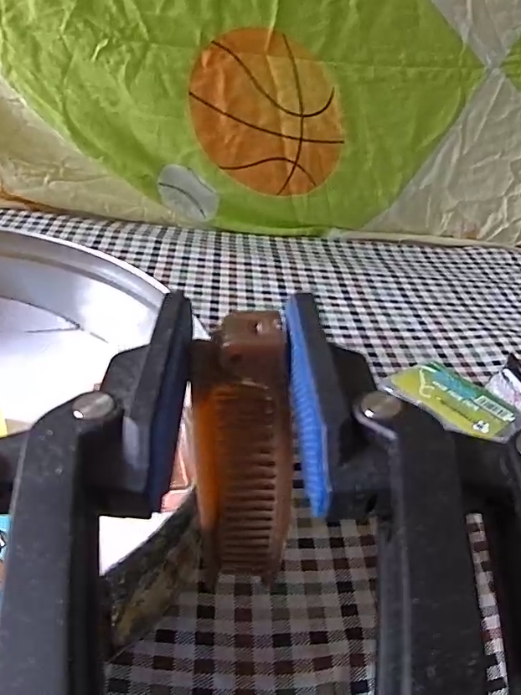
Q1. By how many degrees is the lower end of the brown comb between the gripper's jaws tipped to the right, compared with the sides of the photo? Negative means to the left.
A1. 0

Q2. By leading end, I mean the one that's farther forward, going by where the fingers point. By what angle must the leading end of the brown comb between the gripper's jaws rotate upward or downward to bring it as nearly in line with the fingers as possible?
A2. Turn it 58° downward.

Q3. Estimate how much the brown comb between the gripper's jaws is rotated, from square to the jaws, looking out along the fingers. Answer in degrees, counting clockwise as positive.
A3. 0

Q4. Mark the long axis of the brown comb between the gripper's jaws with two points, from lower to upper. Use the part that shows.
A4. [240, 584] and [242, 311]

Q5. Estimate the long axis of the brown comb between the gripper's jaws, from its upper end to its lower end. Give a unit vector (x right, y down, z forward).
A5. x=0.00, y=1.00, z=0.04

